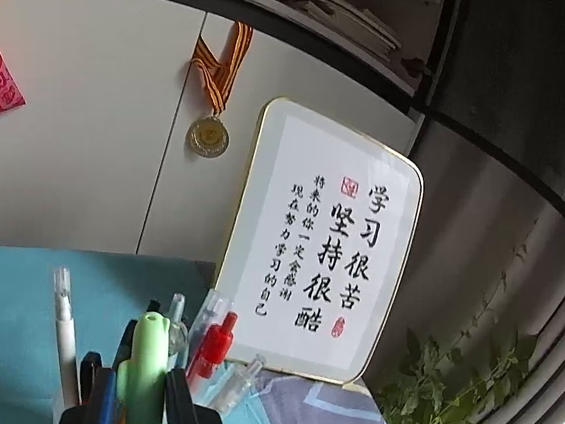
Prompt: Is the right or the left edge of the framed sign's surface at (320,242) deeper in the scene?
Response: Right

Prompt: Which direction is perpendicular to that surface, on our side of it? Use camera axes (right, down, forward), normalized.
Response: (0.37, 0.02, -0.93)

